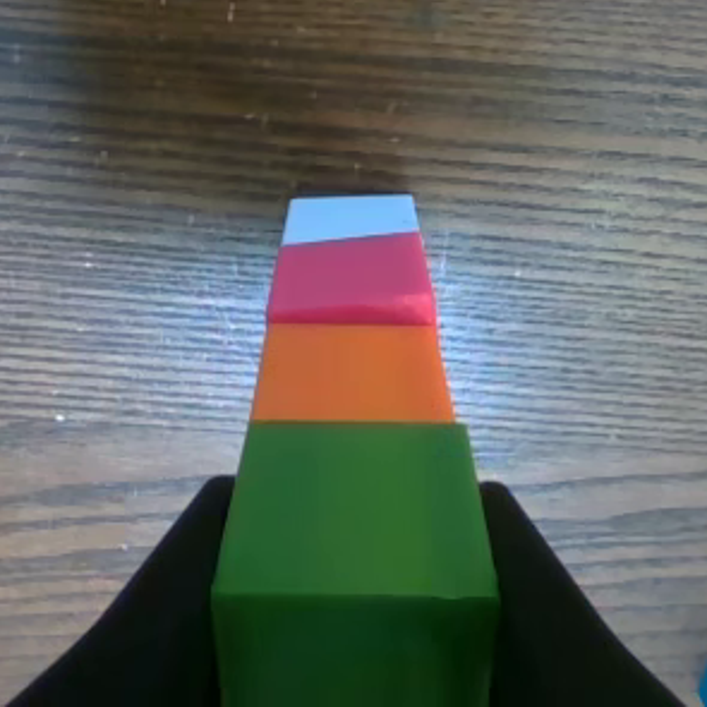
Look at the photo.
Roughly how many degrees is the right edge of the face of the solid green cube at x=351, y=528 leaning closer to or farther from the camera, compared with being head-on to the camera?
0 degrees
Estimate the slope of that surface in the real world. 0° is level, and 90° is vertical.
85 degrees
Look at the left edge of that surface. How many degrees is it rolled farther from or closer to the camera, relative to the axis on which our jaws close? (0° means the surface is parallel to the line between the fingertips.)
1 degree farther from the camera
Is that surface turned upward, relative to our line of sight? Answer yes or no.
Yes
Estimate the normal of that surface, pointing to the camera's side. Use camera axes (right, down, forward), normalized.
x=0.00, y=-0.83, z=-0.55
